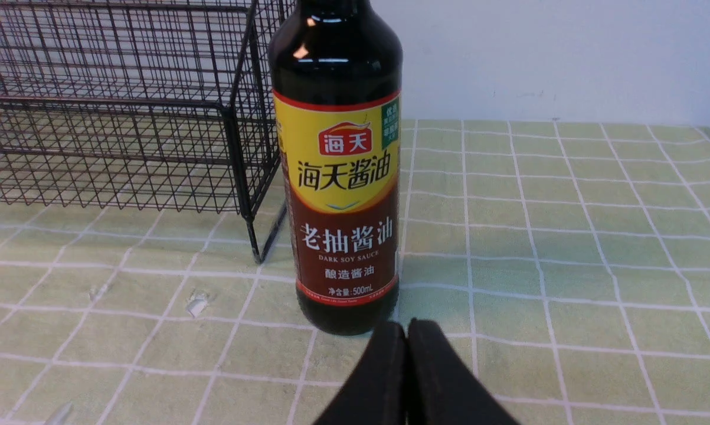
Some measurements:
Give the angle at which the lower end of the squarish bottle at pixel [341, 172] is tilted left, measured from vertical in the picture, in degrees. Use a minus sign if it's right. -3
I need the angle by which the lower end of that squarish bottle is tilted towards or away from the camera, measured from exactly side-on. Away by 39 degrees.
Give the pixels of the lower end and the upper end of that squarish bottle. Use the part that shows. [349, 334] and [333, 0]
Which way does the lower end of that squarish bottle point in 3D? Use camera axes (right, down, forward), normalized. (0.02, 0.77, 0.63)
